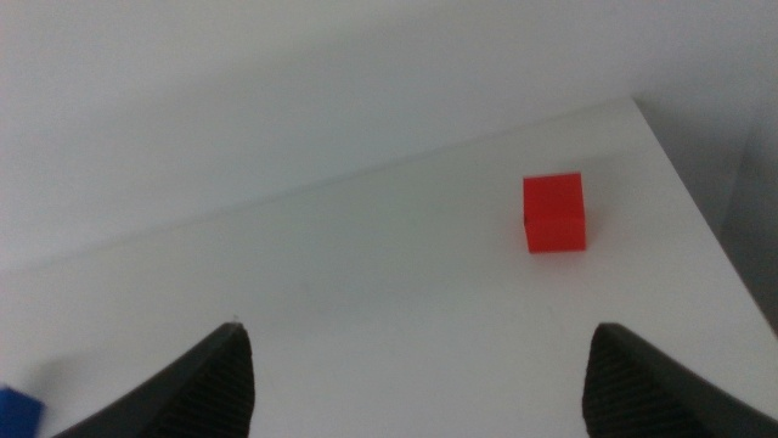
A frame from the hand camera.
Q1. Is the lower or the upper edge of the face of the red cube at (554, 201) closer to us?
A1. The lower edge

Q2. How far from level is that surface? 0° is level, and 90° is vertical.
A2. 2 degrees

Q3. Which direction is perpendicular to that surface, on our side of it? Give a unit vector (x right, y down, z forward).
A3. x=-0.28, y=-0.61, z=-0.74

